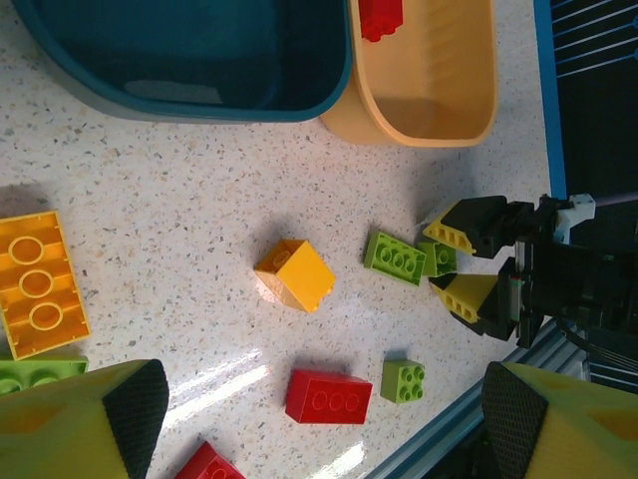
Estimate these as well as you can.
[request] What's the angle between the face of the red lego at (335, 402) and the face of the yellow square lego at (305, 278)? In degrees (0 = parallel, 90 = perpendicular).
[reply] 1 degree
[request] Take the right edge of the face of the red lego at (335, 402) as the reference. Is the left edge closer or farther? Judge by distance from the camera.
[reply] closer
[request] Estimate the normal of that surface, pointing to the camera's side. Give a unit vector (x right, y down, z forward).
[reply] x=0.57, y=0.01, z=-0.82
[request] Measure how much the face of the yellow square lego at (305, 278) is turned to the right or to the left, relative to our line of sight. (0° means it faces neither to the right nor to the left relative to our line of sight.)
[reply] right by 33 degrees
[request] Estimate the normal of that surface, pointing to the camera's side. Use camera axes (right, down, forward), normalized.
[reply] x=0.57, y=0.03, z=-0.82
